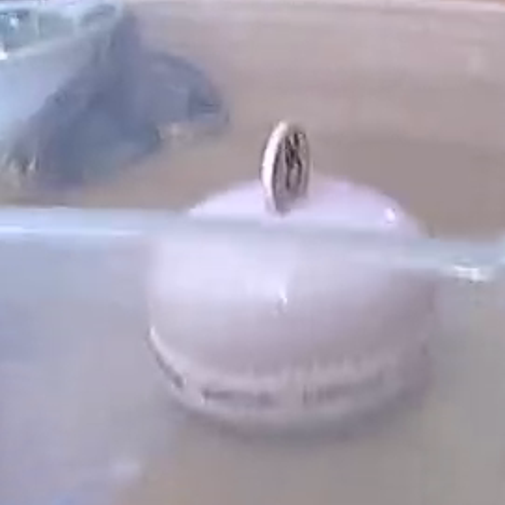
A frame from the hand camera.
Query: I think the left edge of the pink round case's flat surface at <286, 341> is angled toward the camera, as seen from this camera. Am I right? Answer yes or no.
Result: no
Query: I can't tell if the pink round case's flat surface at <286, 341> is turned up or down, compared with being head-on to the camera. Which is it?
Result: down
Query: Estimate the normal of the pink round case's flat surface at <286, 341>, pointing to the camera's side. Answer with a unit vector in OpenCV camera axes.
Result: (-0.34, 0.49, -0.80)
